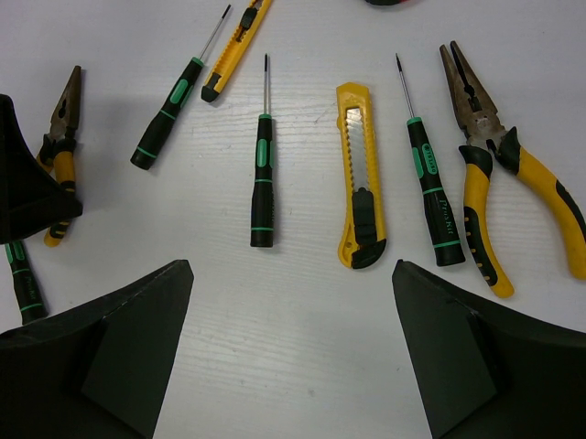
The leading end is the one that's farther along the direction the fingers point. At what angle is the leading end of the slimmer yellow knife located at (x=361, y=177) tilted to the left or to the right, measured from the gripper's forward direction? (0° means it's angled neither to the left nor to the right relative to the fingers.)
3 degrees left

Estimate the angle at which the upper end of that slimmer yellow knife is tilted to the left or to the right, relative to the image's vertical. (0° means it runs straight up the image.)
4 degrees left

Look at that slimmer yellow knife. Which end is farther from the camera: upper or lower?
upper

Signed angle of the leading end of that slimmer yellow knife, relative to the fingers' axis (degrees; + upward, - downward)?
36

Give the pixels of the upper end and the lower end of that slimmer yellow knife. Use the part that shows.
(x=354, y=82) and (x=367, y=268)

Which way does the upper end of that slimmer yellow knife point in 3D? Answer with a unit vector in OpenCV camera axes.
(-0.05, -1.00, 0.08)

